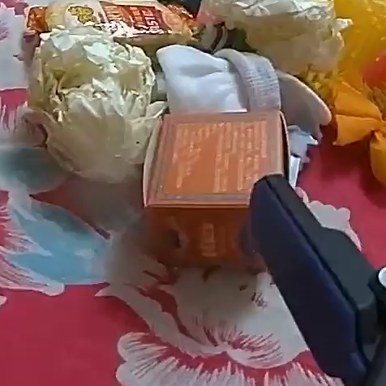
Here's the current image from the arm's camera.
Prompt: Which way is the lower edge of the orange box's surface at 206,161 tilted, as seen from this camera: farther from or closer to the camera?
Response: closer

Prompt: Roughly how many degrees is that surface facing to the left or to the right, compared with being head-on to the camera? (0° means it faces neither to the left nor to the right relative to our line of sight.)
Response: left by 4 degrees

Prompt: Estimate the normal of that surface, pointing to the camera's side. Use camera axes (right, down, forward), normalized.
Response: x=-0.07, y=-0.54, z=-0.84

